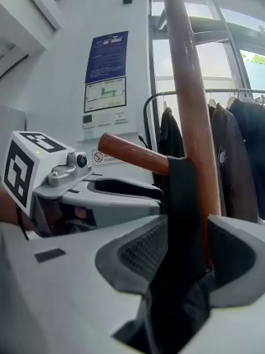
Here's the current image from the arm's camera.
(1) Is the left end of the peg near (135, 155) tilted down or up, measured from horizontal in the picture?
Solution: up
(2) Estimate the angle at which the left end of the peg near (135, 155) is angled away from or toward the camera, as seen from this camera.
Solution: 0°
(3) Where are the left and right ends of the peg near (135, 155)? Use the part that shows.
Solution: (99, 140) and (170, 168)
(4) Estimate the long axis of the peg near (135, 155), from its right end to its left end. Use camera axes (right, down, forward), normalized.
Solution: x=-0.94, y=-0.33, z=-0.03
